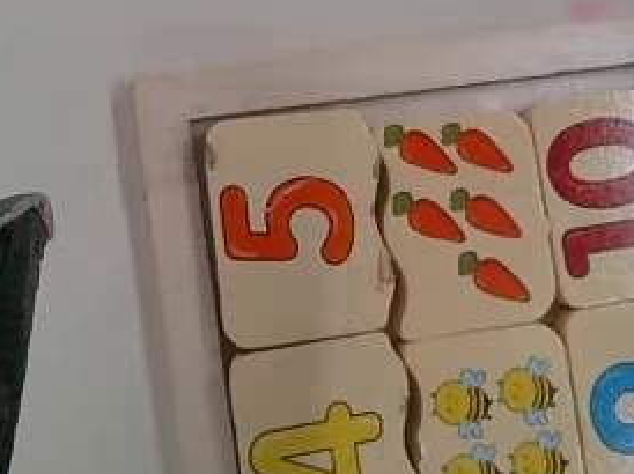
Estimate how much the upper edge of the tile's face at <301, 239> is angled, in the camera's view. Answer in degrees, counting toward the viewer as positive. -3
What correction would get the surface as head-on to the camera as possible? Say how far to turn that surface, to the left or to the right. Turn it 6° to the left.
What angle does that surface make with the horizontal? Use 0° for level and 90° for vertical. 3°.
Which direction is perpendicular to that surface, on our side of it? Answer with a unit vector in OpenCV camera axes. (0.13, -0.06, -0.99)
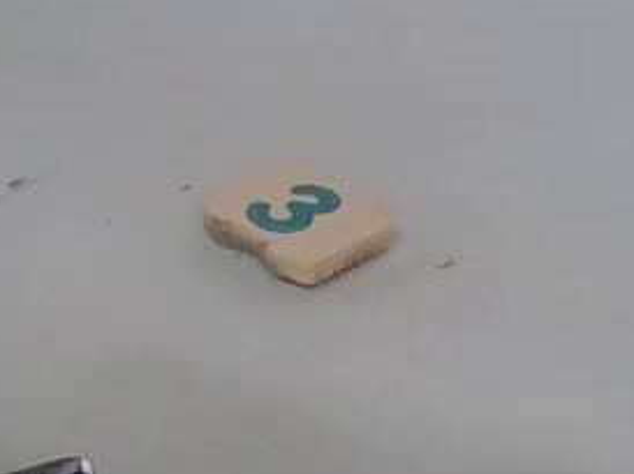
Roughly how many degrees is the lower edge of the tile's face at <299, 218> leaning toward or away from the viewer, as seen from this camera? 59° toward the viewer.
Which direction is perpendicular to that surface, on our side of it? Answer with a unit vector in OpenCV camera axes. (0.03, -0.85, -0.53)
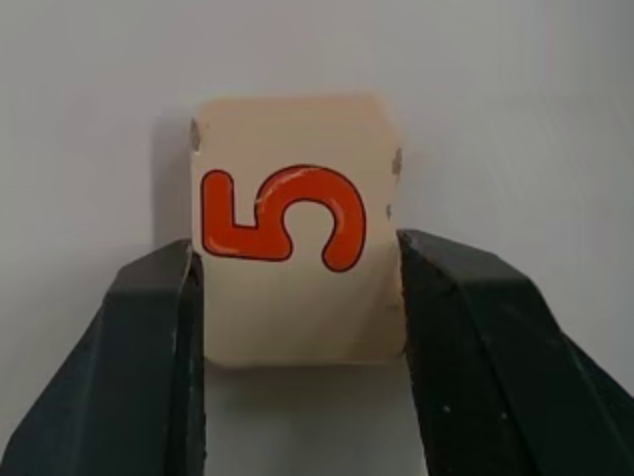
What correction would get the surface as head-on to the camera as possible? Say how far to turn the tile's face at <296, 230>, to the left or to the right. Turn it 3° to the left.
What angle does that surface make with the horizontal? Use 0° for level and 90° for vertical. 6°.
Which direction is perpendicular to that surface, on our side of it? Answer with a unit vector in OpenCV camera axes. (0.08, -0.18, -0.98)
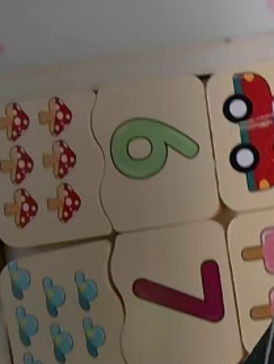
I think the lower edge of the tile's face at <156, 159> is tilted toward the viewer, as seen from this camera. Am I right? Yes.
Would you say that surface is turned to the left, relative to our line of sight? Yes.
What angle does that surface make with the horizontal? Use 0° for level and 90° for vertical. 2°.
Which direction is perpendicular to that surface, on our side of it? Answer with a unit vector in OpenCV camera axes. (-0.37, -0.19, -0.91)
